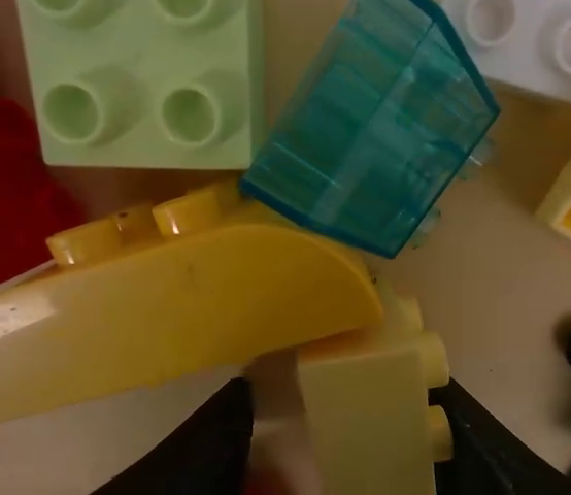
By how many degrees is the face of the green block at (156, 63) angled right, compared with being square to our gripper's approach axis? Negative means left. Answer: 4
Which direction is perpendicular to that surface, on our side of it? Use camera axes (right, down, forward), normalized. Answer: (-0.06, 0.22, -0.97)
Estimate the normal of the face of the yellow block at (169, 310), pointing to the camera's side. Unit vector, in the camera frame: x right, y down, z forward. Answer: (-0.07, 0.25, -0.96)
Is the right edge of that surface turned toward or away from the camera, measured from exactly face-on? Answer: toward
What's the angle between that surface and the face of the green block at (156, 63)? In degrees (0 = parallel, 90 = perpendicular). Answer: 2 degrees
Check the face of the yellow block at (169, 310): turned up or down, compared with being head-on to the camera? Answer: down
